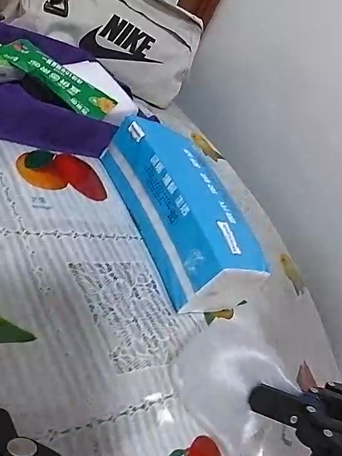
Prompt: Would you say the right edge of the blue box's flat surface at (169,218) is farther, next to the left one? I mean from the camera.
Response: no

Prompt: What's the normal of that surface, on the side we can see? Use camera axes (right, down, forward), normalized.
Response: x=-0.66, y=-0.07, z=-0.75

